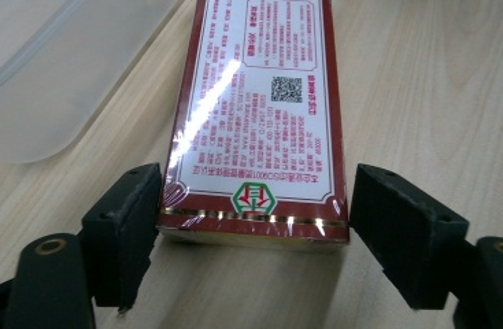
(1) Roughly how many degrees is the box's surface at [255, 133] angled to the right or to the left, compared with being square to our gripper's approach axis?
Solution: 1° to the left
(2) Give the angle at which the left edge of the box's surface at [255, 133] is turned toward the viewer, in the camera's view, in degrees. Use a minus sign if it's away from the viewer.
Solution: 4
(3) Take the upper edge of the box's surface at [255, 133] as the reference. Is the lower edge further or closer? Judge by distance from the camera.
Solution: Closer
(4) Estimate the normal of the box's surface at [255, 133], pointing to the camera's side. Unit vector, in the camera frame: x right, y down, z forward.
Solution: x=0.05, y=-0.38, z=-0.92
